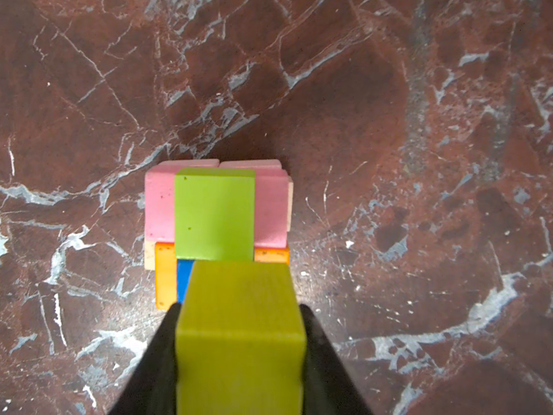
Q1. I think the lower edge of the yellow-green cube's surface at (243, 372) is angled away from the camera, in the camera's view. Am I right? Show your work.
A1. Normal (right, down, forward): [0.07, 0.41, -0.91]
Result: yes

